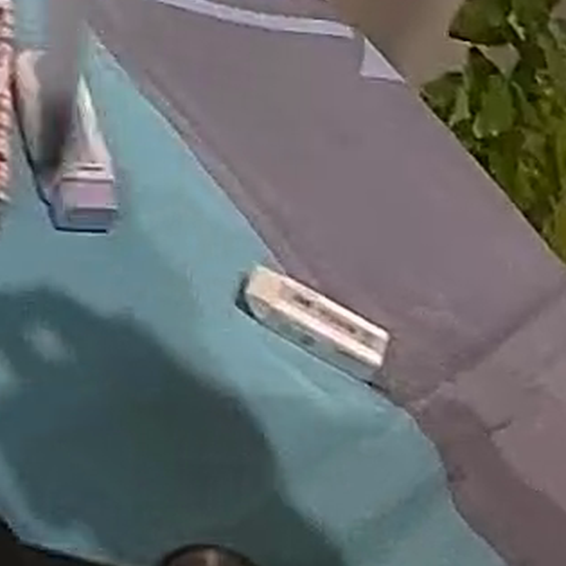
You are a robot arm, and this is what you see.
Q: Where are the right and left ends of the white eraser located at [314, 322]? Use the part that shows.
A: [384, 361] and [243, 282]
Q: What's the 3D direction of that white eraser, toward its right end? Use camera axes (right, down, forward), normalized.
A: [0.87, 0.48, 0.13]
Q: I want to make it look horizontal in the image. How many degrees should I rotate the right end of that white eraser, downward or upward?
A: turn it 29° up
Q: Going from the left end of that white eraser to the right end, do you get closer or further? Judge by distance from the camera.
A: further
